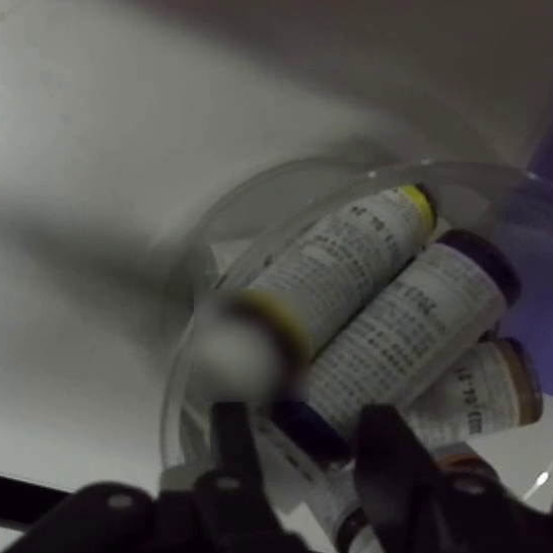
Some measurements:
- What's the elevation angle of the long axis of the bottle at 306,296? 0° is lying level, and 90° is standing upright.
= 21 degrees
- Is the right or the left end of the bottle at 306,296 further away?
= The right end
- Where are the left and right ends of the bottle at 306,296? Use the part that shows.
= 198,395 and 424,189
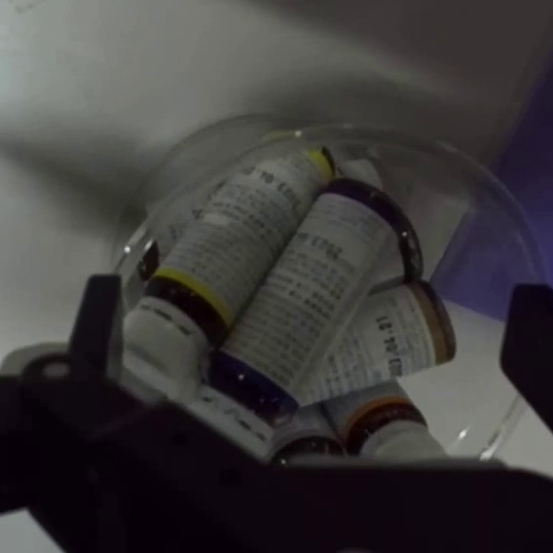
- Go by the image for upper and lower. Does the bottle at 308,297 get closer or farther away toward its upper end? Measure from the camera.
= Farther away
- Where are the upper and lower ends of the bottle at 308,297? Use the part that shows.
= 378,190 and 239,403
